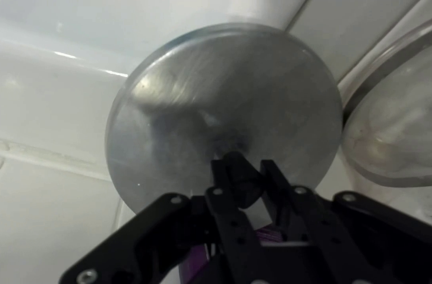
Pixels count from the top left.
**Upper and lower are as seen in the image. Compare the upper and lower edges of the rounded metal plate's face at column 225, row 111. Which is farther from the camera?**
Lower.

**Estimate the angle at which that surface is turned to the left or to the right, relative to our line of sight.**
Right by 10 deg.

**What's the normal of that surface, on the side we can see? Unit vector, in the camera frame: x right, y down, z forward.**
[0.13, 0.46, -0.88]

